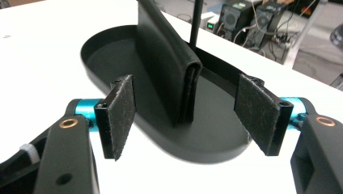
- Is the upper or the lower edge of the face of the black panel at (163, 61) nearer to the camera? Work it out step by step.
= Normal (right, down, forward): [-0.92, 0.18, -0.35]
Result: the upper edge
